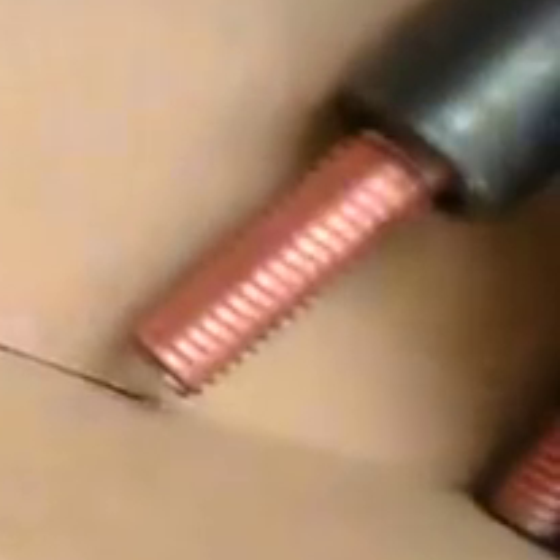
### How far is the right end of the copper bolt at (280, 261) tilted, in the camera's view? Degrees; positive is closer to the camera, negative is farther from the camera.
-5

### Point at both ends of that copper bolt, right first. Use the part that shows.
(418, 141) and (154, 370)

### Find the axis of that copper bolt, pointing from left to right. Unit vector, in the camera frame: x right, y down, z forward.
x=0.72, y=-0.69, z=0.08

